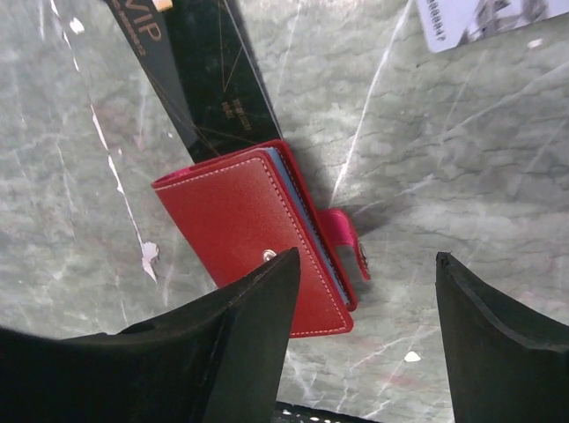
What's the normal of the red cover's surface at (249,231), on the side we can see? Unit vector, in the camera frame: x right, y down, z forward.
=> (-0.42, 0.45, -0.79)
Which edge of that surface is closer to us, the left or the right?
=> the right edge
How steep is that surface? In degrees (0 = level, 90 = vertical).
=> 2°
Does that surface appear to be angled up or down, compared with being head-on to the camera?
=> down
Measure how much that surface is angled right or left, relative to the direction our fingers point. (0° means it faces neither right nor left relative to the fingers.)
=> left by 13°
